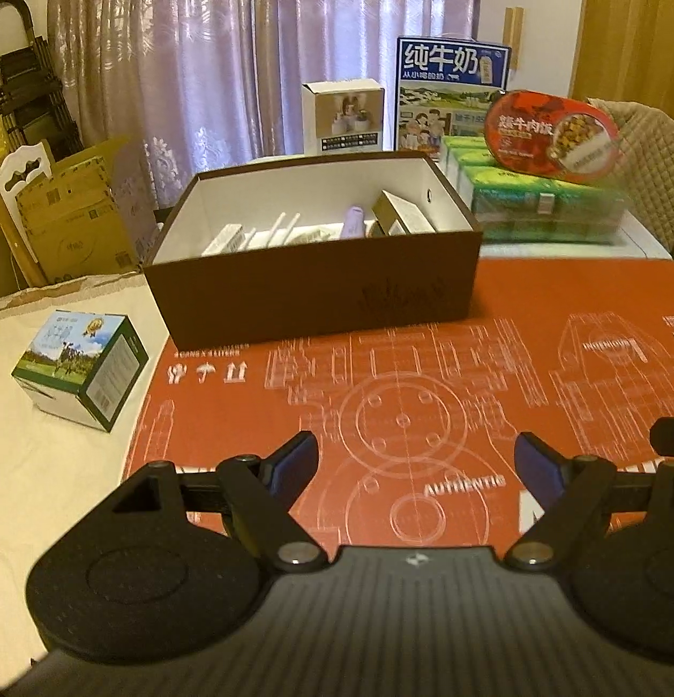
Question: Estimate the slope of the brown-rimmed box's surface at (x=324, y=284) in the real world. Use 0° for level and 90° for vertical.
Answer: 89 deg

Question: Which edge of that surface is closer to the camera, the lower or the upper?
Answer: upper

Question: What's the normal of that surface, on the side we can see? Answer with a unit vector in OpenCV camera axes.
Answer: x=0.08, y=0.72, z=-0.69

